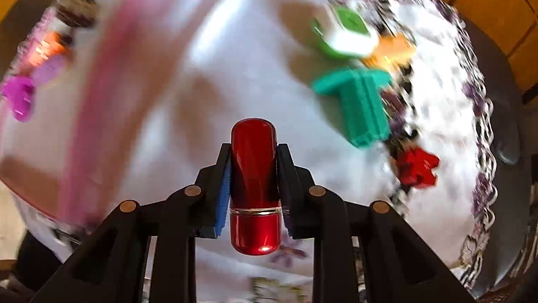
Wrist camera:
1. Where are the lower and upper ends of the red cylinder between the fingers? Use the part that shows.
<255, 255> and <253, 118>
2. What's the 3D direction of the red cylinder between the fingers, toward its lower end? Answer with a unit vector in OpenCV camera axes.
(0.04, 0.98, -0.18)
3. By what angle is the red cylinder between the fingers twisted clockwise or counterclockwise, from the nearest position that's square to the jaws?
Counterclockwise by 1 degree.
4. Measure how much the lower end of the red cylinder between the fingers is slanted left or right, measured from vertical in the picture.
Right by 1 degree.
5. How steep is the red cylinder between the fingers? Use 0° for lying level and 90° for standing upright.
2 degrees.
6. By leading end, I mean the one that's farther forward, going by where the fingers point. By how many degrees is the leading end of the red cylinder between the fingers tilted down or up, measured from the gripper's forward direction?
Up by 49 degrees.
